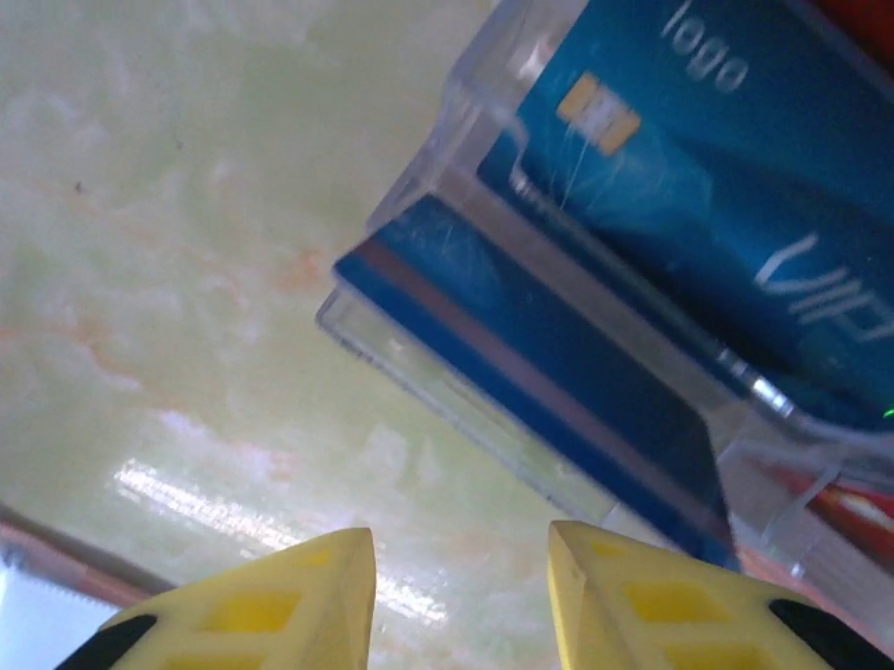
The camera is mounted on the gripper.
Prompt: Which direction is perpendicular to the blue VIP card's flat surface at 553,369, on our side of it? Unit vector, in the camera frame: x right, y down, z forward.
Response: (0.52, -0.54, -0.66)

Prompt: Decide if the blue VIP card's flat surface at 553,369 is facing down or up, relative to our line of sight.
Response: up

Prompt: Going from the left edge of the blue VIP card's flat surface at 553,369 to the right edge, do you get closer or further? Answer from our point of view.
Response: further

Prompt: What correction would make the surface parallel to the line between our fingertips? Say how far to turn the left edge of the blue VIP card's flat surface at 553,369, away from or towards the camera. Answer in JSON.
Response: {"turn": "away", "degrees": 33}

